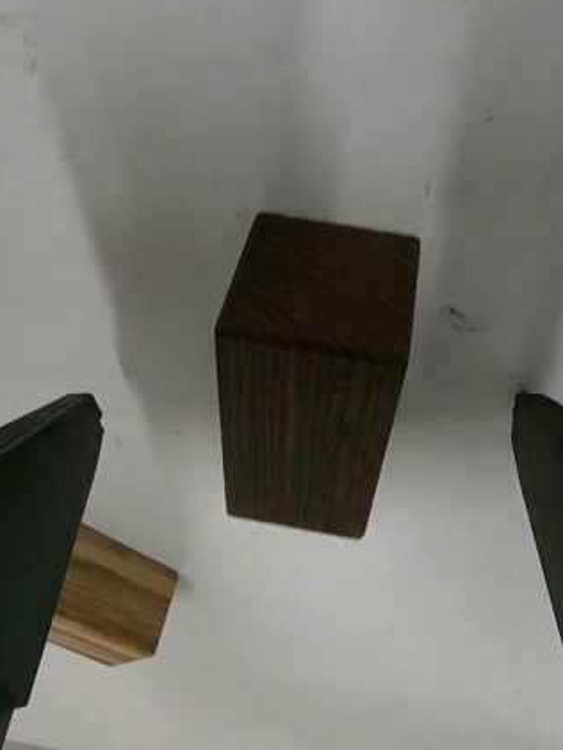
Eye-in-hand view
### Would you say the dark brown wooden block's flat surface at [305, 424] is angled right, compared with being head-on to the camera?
No

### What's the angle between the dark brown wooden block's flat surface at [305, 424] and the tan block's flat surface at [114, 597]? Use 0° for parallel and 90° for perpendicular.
85 degrees

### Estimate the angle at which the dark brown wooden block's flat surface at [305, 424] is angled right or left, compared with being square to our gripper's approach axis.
10 degrees left

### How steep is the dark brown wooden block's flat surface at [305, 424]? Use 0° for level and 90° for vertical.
1 degree

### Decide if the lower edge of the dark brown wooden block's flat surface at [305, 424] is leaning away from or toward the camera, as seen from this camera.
Away

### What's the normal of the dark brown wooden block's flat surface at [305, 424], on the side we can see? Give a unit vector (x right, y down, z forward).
[-0.21, 0.76, -0.61]

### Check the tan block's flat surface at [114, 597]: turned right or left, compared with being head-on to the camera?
Right

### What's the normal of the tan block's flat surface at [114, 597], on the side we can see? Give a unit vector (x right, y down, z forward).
[0.62, -0.30, -0.73]

